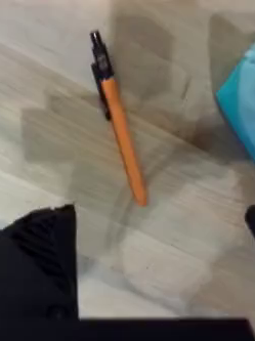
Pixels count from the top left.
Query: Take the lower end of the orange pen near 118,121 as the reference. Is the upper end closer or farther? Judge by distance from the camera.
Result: closer
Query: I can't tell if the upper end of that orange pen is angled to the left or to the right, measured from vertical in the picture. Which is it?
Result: to the left
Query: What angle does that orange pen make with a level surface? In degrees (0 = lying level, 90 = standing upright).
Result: 0°
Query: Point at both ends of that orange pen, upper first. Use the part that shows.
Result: 92,31 and 143,205
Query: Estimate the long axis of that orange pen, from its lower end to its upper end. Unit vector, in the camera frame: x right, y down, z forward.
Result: [-0.26, -0.86, -0.44]
